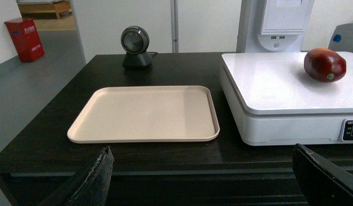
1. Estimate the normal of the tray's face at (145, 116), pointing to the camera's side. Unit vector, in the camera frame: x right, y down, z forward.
(-0.04, -0.86, -0.52)
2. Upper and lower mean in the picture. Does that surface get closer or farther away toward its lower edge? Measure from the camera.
Closer.
